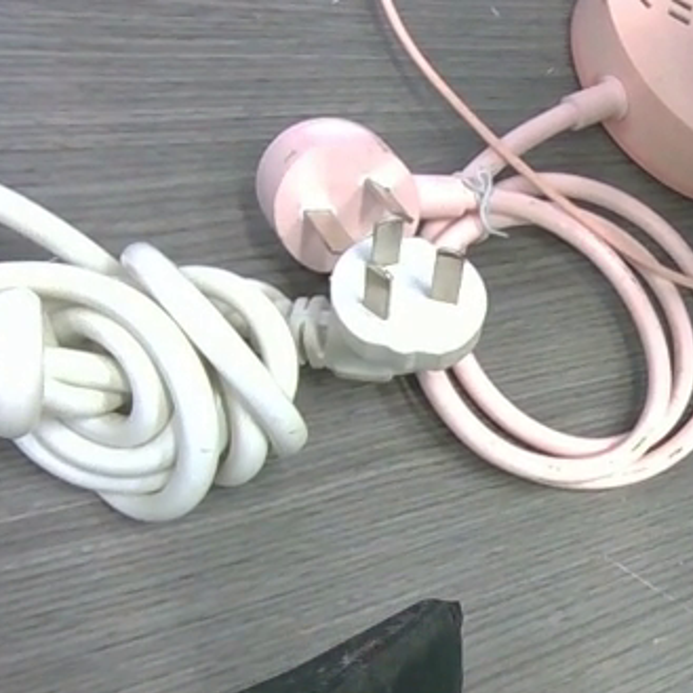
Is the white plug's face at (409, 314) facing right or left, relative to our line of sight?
right
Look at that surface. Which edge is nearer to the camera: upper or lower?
lower
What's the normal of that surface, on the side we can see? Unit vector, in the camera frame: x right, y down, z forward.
[0.07, -0.48, -0.87]
